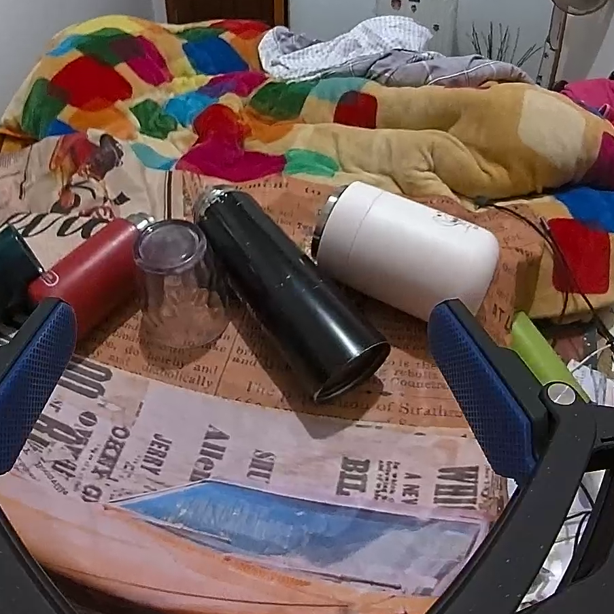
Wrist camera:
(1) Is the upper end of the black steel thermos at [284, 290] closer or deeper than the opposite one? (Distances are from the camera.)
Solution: Deeper.
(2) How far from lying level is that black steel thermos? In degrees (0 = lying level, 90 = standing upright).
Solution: 1°.
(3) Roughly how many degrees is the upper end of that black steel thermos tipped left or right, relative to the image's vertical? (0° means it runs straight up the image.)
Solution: Left by 38°.
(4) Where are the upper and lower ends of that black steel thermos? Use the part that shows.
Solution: [210, 192] and [360, 385]
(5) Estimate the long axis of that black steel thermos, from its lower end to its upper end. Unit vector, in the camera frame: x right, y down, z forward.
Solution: (-0.55, -0.69, 0.47)
